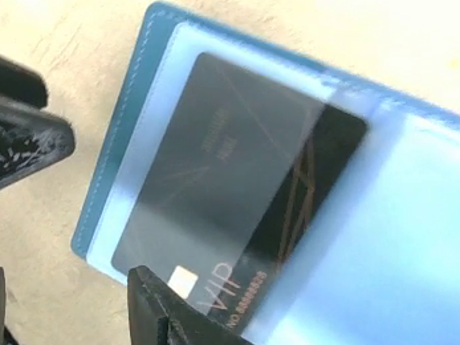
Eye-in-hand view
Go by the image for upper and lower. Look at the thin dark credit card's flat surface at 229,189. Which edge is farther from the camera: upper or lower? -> lower
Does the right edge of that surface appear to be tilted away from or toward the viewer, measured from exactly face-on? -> toward
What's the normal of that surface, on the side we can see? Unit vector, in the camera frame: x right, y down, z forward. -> x=-0.27, y=0.19, z=-0.94
